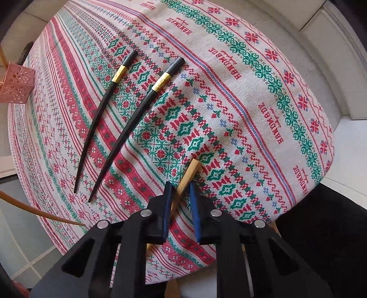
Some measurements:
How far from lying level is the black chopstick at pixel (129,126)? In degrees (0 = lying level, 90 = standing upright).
1°.
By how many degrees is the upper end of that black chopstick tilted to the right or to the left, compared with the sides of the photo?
Right by 33°.
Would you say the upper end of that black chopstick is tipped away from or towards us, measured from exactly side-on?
Towards.
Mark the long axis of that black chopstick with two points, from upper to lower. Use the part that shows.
(182,58) and (89,202)
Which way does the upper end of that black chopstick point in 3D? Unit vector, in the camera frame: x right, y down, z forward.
[0.62, -0.77, -0.18]
